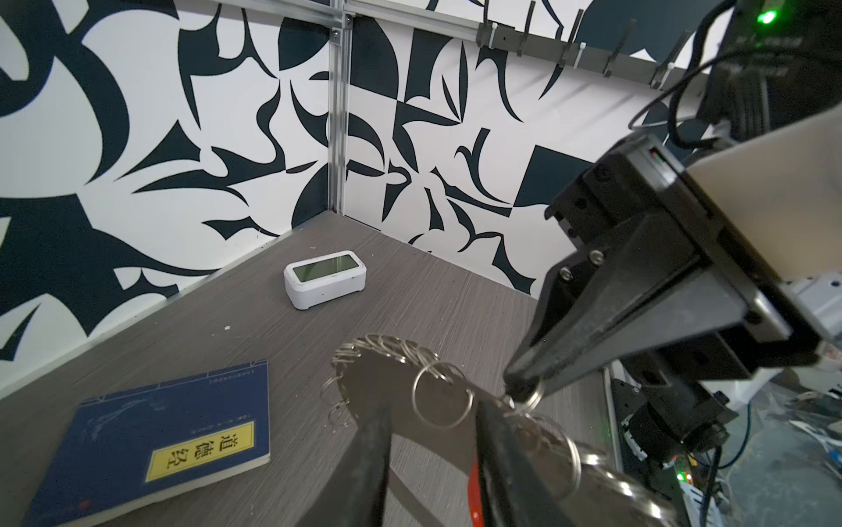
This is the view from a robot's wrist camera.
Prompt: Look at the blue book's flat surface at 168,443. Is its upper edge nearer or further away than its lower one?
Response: Further away.

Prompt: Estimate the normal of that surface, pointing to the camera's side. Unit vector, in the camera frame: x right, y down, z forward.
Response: x=0.18, y=-0.84, z=-0.52

